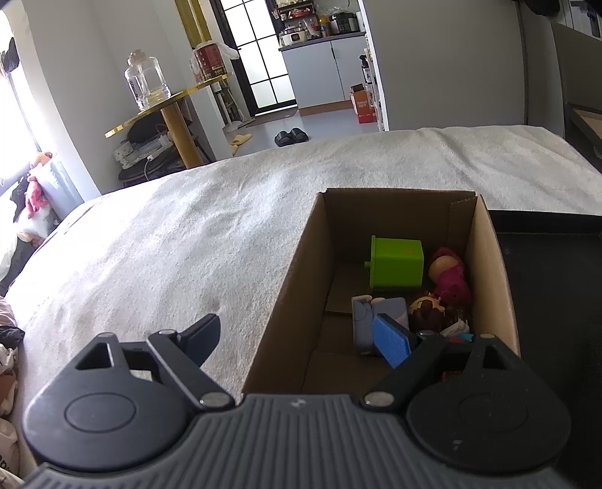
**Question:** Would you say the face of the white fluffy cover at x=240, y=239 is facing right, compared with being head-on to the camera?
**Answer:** No.

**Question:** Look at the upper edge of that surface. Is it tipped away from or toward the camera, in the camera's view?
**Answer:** Away.

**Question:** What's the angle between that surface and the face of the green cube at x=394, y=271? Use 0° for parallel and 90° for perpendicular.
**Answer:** 61 degrees.

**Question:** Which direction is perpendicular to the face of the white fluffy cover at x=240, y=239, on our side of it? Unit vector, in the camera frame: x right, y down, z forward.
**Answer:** (-0.25, -0.76, -0.60)

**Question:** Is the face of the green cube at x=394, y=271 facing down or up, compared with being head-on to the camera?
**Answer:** Down.

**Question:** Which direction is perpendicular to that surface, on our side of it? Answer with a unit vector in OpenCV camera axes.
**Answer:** (-0.21, 0.19, -0.96)

